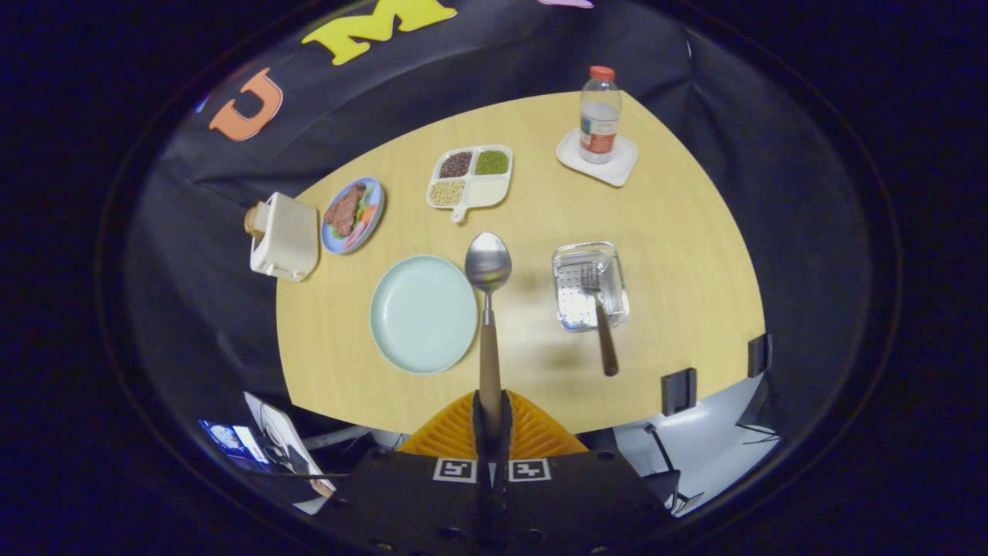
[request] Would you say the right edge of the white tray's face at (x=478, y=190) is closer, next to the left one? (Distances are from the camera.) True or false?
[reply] True.
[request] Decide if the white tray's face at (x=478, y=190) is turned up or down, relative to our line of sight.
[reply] Up.
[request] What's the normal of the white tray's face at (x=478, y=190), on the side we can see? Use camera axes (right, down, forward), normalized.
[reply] (-0.24, -0.22, -0.95)
